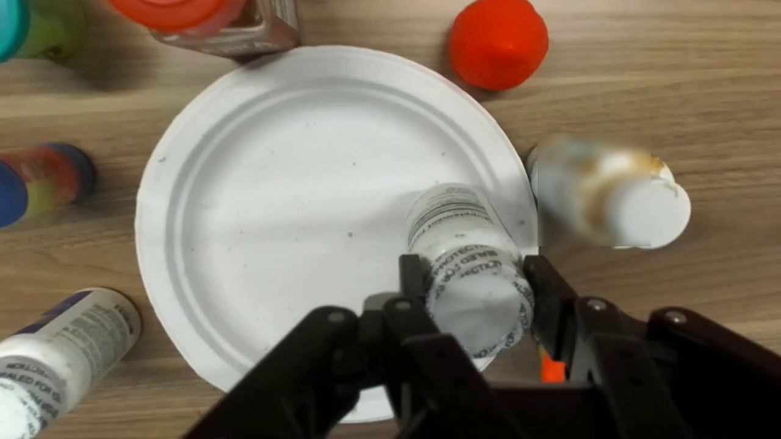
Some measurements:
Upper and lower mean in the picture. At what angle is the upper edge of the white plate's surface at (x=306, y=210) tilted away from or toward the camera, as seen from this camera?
17° toward
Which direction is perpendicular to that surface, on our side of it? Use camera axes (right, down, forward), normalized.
(0.04, 0.30, -0.95)
